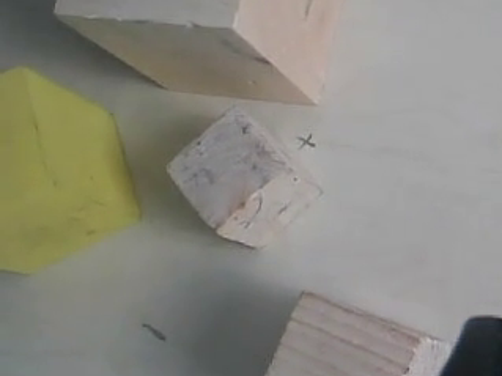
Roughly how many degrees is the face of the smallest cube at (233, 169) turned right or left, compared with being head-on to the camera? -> Left by 29 degrees
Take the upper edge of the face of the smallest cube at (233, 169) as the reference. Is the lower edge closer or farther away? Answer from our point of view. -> Closer
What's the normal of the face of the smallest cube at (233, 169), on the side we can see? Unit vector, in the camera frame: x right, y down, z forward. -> (-0.45, -0.25, -0.86)
